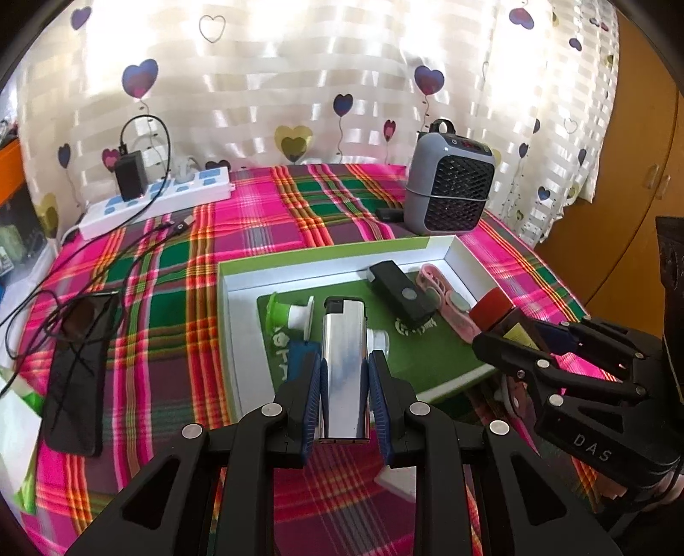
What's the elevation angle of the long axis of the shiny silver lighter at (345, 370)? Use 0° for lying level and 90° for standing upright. 8°
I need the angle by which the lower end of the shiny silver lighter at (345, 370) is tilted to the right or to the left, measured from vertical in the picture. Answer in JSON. {"direction": "none", "degrees": 0}
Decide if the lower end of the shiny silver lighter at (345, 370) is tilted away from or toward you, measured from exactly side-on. Toward
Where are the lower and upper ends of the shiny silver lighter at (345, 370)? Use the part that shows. (345, 443) and (345, 296)
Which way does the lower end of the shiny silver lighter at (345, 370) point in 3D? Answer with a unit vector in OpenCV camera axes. (0.00, 0.79, -0.61)
